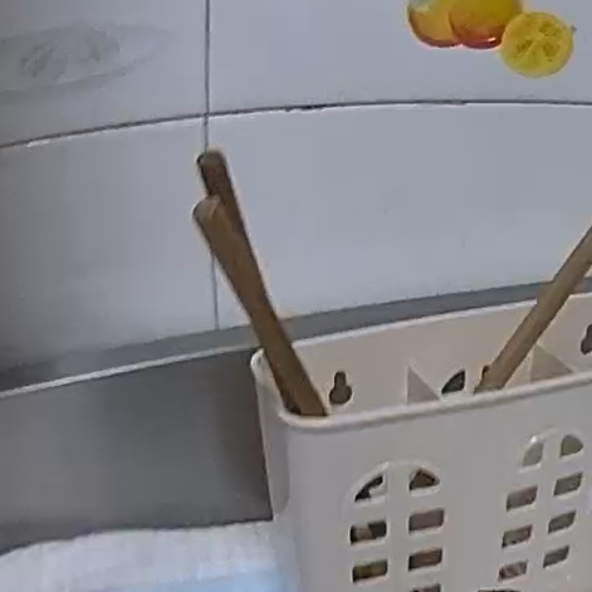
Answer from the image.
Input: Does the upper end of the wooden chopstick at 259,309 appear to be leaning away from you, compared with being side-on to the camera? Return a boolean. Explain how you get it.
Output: Ends: upper 207,196; lower 313,422
Axis, lower to upper (right, down, forward): [-0.27, -0.66, -0.70]
Result: False
